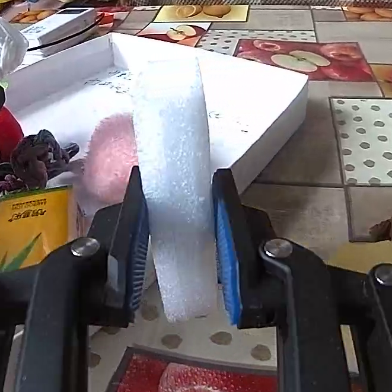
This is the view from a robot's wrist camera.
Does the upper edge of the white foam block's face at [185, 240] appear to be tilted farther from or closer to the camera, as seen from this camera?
Closer.
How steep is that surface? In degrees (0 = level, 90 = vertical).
76 deg.
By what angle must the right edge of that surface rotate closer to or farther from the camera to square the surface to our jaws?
Turn it closer to the camera by 3 deg.
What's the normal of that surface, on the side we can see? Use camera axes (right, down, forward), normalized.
(0.09, 0.51, -0.85)
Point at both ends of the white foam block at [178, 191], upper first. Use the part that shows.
[167, 61] and [191, 320]
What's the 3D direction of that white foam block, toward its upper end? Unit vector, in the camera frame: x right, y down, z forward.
(-0.06, -0.87, -0.49)
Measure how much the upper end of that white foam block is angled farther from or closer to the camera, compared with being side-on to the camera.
Closer by 33 deg.
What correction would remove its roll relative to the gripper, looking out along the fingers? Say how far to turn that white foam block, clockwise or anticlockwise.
Turn it clockwise by 5 deg.
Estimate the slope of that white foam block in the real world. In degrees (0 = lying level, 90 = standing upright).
75 deg.
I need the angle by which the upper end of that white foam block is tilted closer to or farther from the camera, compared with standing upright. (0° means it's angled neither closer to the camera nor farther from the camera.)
Farther by 15 deg.
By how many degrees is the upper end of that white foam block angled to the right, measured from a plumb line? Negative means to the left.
1
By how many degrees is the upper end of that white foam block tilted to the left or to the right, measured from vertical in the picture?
Left by 5 deg.
